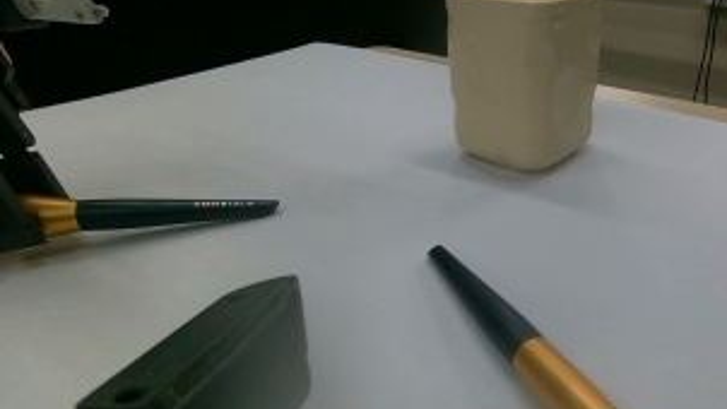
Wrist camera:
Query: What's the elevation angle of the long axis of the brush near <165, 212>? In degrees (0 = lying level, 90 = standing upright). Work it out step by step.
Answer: Ends: right <278, 208>; left <24, 218>
Axis, left to right (right, down, forward): x=0.98, y=-0.05, z=0.19
Up: x=-0.16, y=-0.87, z=-0.46
Result: 11 degrees.
